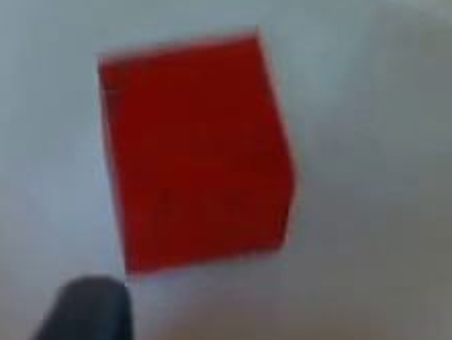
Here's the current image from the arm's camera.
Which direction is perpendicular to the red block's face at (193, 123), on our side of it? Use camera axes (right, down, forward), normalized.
(0.04, -0.34, -0.94)
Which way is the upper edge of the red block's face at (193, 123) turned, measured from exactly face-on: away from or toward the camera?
away
